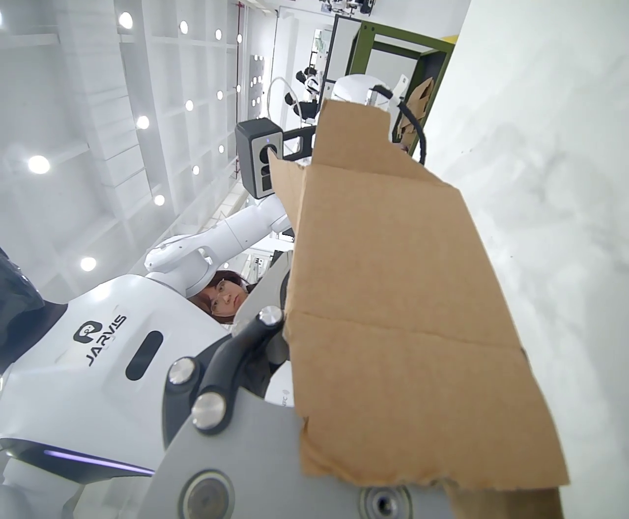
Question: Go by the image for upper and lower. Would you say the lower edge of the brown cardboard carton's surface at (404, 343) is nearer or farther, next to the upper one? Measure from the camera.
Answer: Nearer.

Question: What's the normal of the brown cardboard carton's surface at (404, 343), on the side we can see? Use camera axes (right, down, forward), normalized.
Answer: (0.06, -0.59, -0.81)

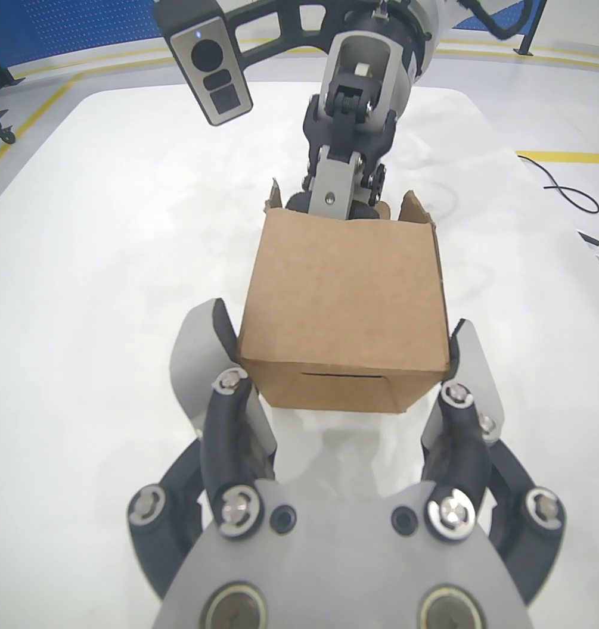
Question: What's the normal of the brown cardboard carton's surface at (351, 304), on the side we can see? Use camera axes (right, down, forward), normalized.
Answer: (-0.07, -0.51, -0.86)

